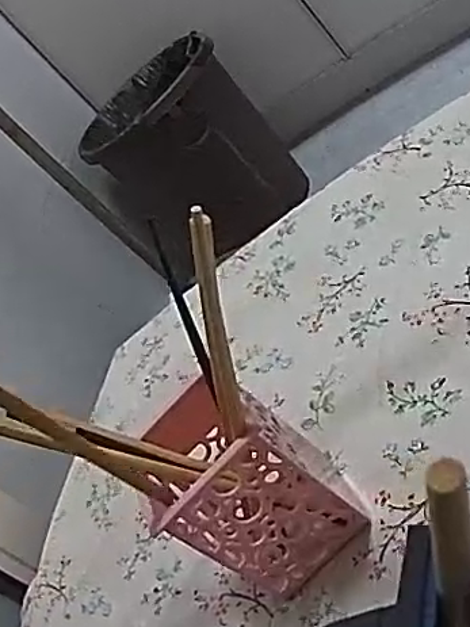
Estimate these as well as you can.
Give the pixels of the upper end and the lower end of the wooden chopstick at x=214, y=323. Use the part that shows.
x=196, y=206 and x=234, y=440

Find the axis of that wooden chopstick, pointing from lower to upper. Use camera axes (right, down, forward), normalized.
[-0.11, -0.75, -0.65]

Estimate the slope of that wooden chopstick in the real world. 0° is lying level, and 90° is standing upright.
55°.

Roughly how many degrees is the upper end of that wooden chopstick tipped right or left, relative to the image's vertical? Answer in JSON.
{"direction": "left", "degrees": 9}

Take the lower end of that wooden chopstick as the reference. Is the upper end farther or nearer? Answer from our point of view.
Nearer.

